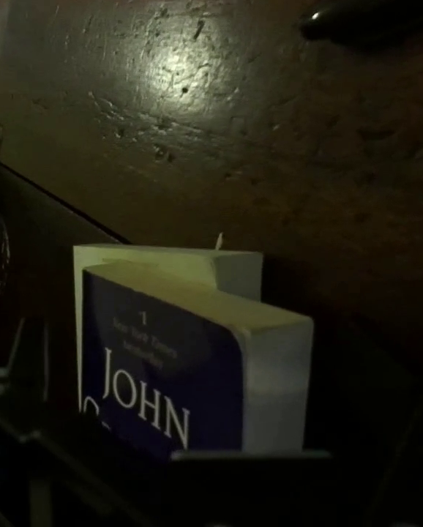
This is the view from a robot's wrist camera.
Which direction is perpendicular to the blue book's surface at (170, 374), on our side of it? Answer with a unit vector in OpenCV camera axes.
(-0.73, 0.09, -0.67)
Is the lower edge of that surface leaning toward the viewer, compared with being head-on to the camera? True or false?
false
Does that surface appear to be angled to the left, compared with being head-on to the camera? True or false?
true
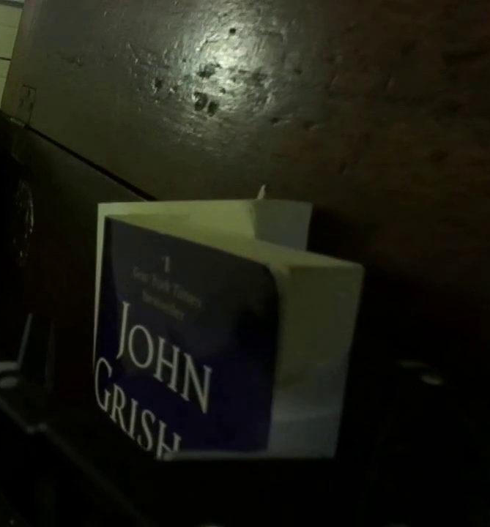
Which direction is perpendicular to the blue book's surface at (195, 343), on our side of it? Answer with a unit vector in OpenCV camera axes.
(-0.75, 0.02, -0.66)
